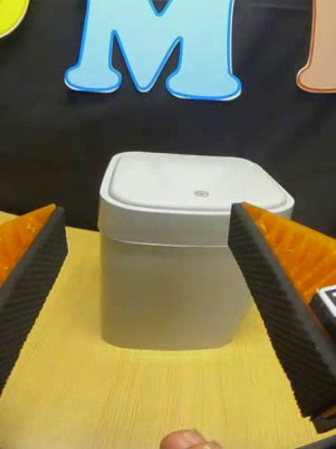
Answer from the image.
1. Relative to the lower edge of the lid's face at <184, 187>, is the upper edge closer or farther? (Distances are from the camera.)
Farther
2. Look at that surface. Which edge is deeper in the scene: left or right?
Right
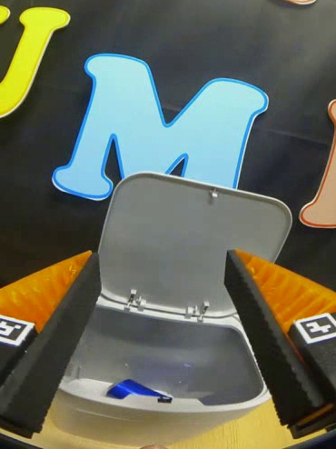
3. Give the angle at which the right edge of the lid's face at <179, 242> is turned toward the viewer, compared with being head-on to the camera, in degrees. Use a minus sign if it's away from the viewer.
0
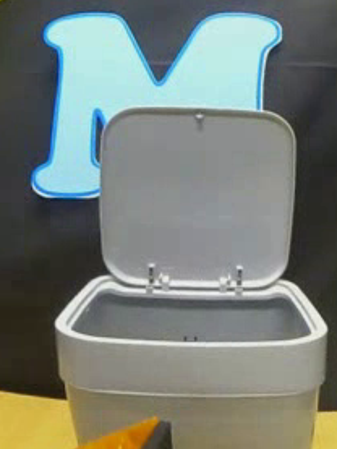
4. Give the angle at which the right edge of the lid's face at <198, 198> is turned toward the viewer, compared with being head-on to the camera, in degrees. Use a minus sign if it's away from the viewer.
2
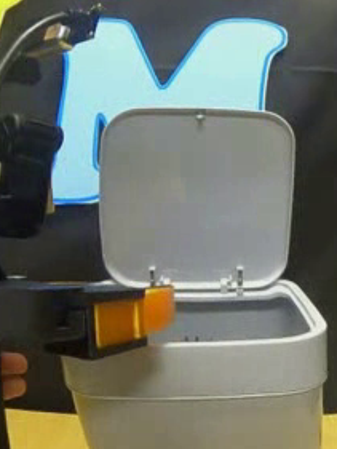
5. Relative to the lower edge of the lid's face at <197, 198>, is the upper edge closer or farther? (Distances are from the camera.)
Closer
